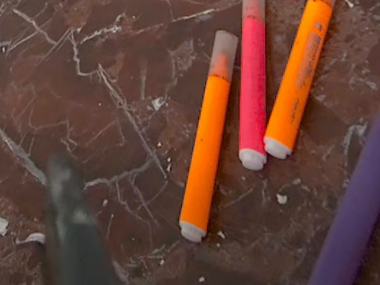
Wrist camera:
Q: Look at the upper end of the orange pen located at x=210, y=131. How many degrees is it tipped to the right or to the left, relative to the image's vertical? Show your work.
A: Ends: upper x=227, y=32; lower x=190, y=240
Result: right by 10°
